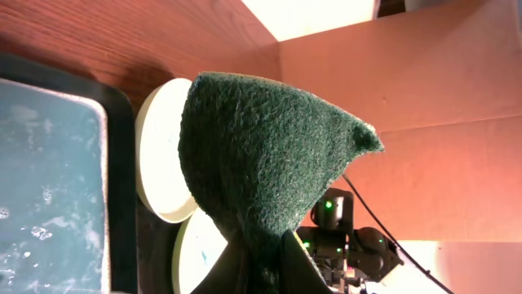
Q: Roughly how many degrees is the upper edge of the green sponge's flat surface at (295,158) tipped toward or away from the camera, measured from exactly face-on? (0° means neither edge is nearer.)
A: 3° toward
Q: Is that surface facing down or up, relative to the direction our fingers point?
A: up
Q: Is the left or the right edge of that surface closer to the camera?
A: left
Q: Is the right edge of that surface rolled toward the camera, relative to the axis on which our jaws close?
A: no
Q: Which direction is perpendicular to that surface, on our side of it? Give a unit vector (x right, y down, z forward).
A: (0.19, 0.01, -0.98)
